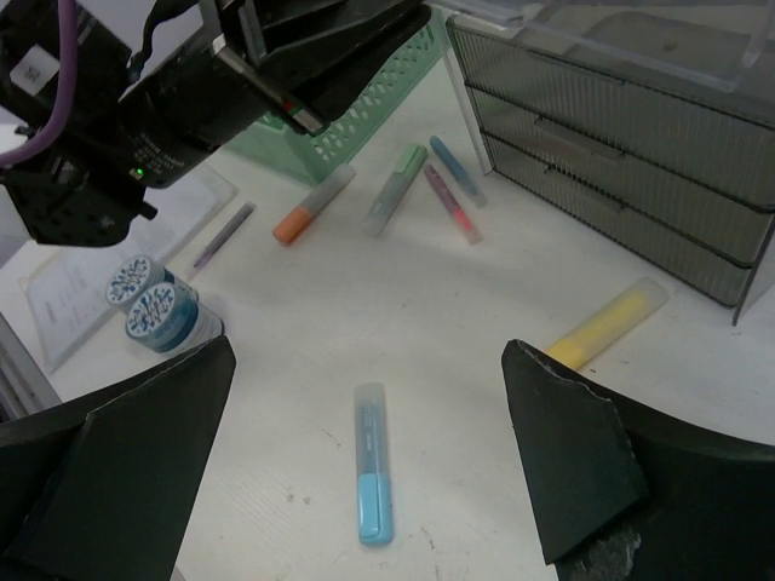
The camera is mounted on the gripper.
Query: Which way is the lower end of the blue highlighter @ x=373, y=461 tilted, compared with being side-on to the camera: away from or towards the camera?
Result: towards
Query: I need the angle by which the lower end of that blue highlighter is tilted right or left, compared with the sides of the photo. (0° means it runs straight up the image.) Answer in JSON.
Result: {"direction": "right", "degrees": 3}
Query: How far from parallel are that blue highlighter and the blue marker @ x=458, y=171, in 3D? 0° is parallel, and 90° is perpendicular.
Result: 19 deg
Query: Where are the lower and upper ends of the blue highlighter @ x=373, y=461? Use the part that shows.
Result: x=377, y=545 and x=369, y=384
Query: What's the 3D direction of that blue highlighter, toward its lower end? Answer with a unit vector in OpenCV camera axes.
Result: x=0.07, y=0.76, z=-0.64
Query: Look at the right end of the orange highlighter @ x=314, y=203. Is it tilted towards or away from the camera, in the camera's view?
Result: away
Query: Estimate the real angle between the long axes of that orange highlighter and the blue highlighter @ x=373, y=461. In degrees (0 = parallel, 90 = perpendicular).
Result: 47 deg
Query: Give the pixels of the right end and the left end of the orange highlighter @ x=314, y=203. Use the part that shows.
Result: x=351, y=167 and x=277, y=240
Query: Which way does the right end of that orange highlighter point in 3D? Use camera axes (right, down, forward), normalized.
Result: x=0.64, y=-0.72, z=0.27
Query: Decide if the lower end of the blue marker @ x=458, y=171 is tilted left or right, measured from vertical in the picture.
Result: right
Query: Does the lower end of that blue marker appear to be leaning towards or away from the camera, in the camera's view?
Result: towards
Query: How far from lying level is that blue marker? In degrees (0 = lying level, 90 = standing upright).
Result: 6 deg
